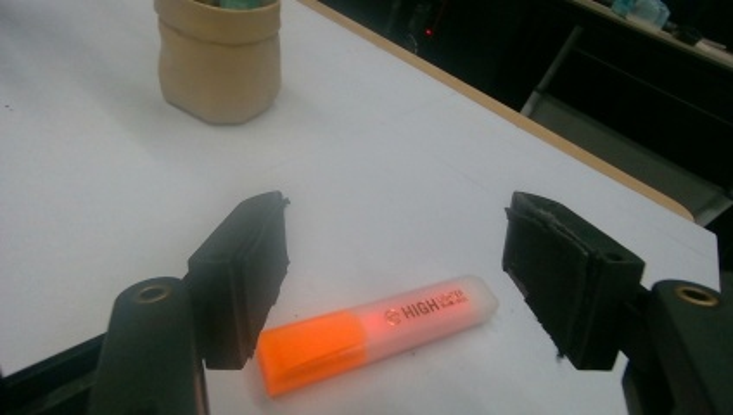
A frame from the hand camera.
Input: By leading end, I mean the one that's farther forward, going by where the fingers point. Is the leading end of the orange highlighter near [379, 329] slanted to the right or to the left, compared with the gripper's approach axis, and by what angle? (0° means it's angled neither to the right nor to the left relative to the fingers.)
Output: 60° right
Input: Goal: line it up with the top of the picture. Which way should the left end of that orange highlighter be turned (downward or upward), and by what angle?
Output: turn it 19° up
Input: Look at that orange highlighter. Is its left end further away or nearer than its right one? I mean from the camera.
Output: nearer
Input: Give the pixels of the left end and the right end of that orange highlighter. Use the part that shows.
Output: [260, 370] and [493, 290]
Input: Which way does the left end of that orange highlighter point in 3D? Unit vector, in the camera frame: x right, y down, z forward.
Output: x=-0.86, y=0.13, z=-0.50
